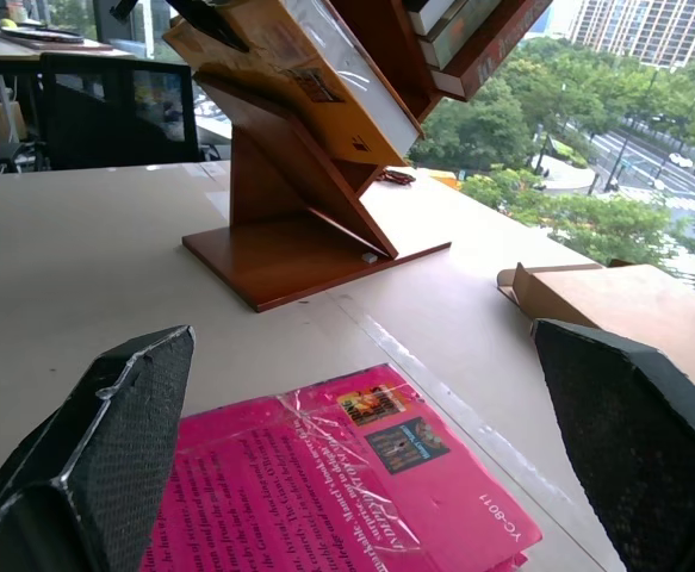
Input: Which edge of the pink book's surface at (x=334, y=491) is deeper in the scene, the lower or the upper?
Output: The upper edge.
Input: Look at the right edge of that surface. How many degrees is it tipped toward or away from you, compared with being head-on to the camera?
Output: Away from me by 7 deg.
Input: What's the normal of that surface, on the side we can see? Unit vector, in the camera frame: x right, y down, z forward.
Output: x=0.11, y=-0.86, z=-0.50
